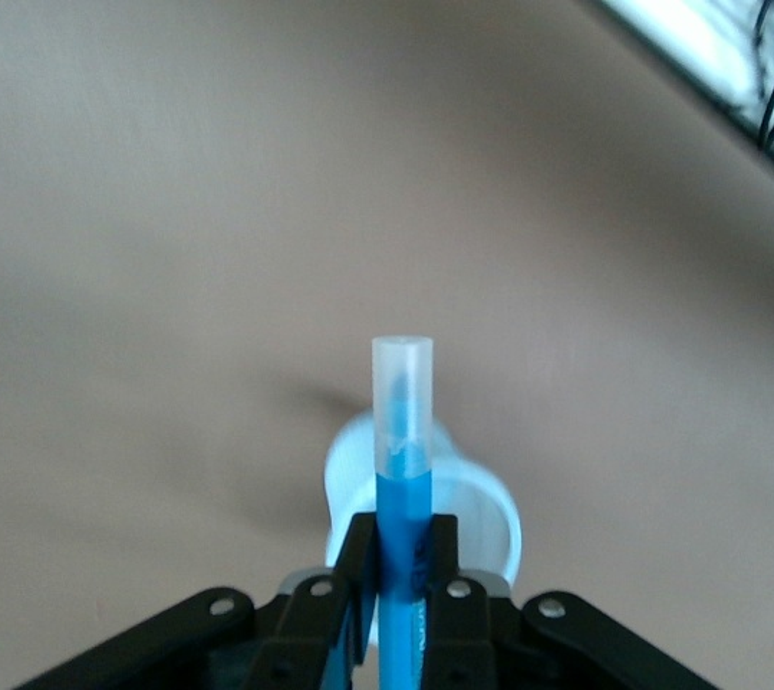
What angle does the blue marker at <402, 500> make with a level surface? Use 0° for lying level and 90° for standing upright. 7 degrees
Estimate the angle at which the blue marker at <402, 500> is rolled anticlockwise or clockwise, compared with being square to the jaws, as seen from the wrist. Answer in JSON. {"direction": "clockwise", "degrees": 1}
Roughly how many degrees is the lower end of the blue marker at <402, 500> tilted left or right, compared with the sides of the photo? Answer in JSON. {"direction": "none", "degrees": 0}
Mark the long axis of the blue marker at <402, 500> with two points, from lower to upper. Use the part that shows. <403, 689> and <402, 337>
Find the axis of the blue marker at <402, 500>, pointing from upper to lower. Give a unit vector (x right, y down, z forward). [0.00, 1.00, 0.06]
